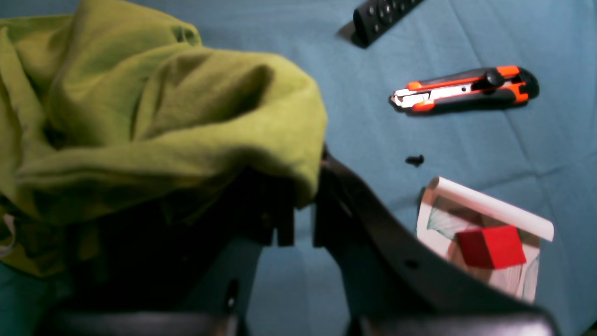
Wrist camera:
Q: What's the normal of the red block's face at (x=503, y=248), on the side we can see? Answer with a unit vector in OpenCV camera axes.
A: x=0.05, y=-0.25, z=-0.97
